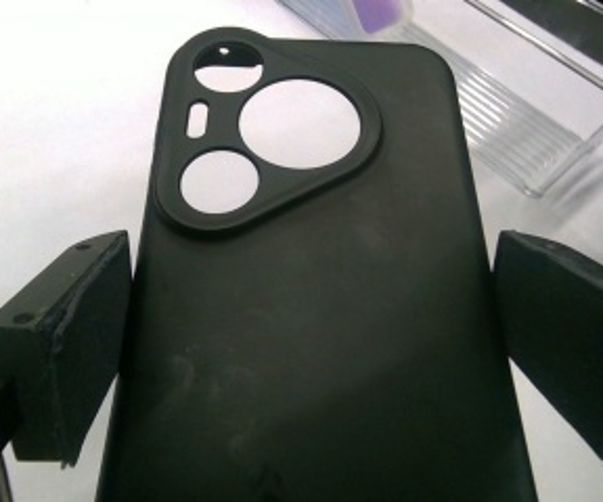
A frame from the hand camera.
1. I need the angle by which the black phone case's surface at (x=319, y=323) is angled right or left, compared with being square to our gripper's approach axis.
Left by 1 degree
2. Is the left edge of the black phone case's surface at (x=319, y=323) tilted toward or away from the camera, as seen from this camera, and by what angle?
Toward by 6 degrees
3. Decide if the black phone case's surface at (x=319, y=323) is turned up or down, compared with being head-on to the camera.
Up
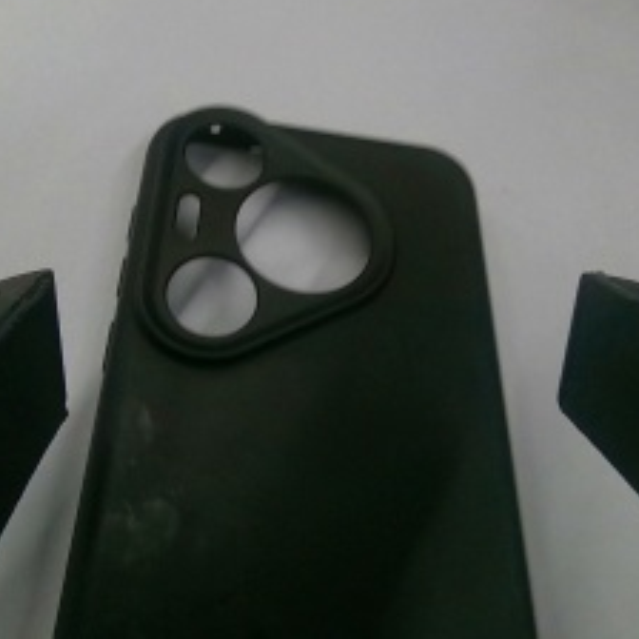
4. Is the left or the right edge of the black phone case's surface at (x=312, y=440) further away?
Right
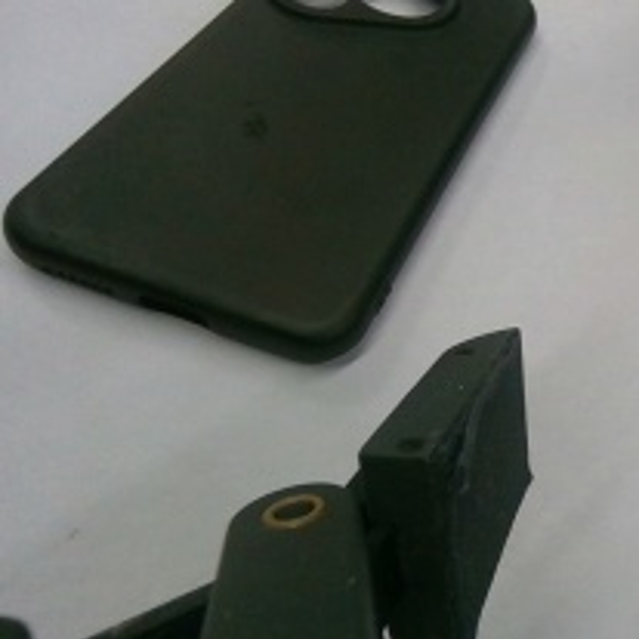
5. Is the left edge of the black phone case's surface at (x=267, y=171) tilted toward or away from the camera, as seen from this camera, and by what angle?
Away by 6 degrees
